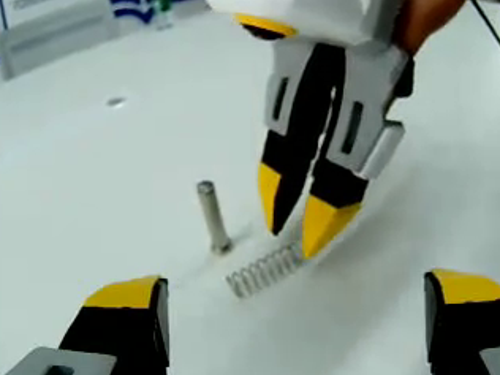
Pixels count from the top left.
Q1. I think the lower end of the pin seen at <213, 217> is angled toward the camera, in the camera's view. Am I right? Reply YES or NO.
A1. NO

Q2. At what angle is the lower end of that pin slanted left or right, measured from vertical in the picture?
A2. Right by 16°.

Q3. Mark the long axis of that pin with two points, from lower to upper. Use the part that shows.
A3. <224, 254> and <203, 180>

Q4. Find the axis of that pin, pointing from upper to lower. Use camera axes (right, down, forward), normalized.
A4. [0.13, 0.77, 0.63]

